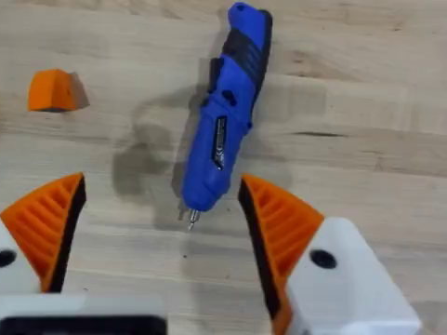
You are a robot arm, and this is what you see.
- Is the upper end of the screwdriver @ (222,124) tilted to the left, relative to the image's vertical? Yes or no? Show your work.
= Ends: upper (259,6); lower (189,230)
Result: no
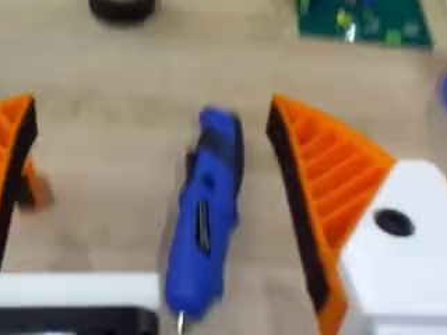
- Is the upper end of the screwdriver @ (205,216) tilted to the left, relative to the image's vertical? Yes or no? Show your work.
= Ends: upper (226,110); lower (180,334)
Result: no
